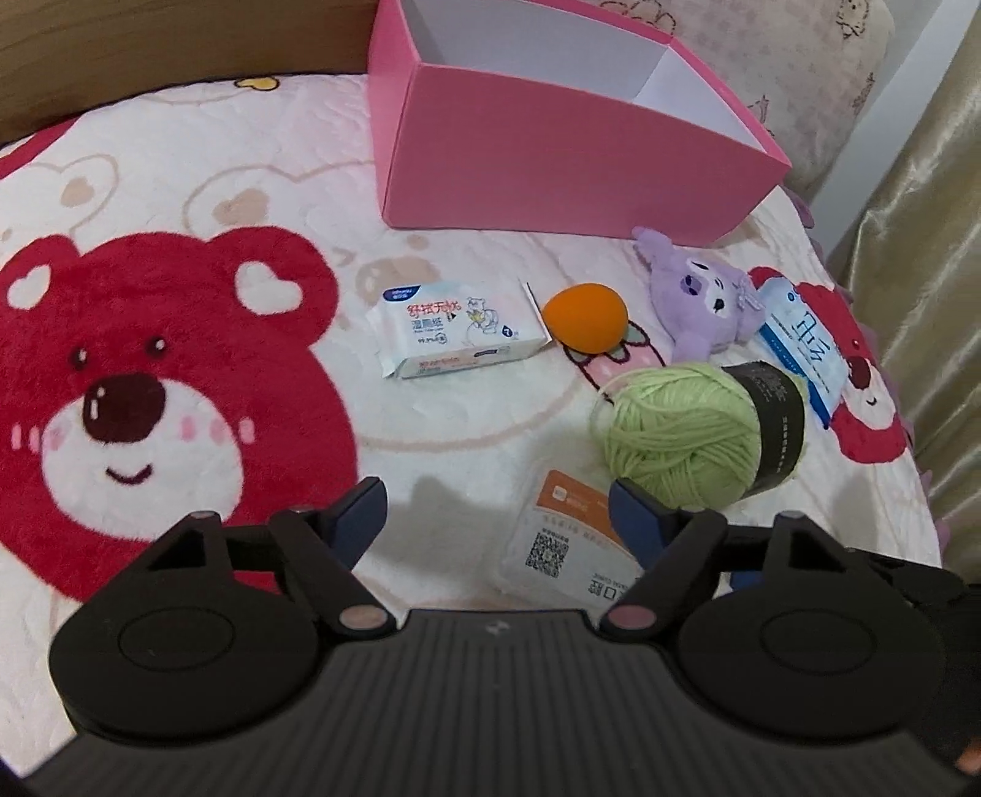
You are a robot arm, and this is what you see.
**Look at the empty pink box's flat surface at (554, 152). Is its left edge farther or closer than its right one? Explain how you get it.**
Normal (right, down, forward): (0.23, 0.92, -0.31)
Result: closer

